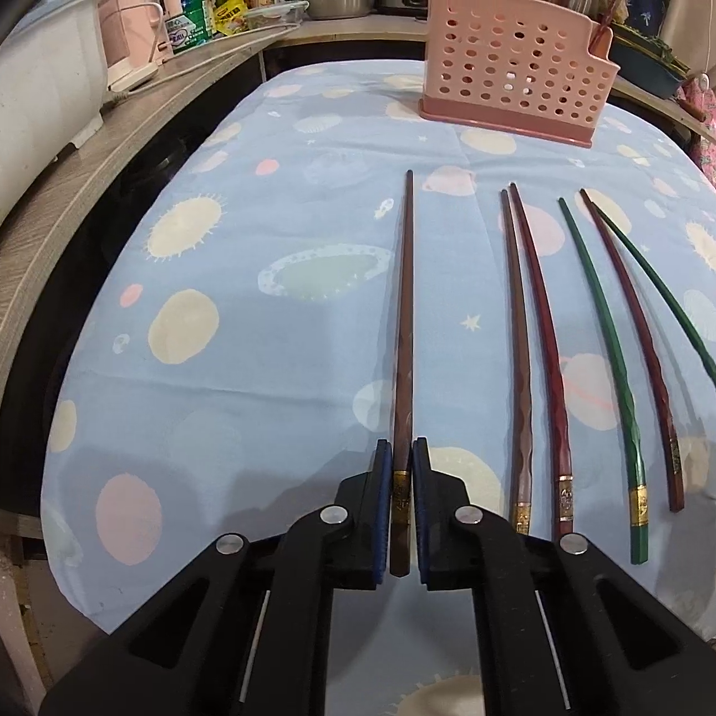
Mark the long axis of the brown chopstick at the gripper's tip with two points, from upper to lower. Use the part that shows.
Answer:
<409, 170> and <398, 576>
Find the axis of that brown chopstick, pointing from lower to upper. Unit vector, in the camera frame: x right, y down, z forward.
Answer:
(0.09, -0.88, 0.48)
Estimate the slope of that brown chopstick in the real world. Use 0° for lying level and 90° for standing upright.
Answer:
3 deg.
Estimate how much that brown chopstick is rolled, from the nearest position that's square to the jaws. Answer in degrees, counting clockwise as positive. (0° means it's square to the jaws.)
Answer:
2
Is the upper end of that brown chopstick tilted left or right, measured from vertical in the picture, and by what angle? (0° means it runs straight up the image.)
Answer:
1 deg right.
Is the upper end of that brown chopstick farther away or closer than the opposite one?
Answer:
Farther away.
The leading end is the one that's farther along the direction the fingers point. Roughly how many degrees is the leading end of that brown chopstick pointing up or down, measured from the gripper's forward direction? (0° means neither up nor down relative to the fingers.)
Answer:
46 deg up.
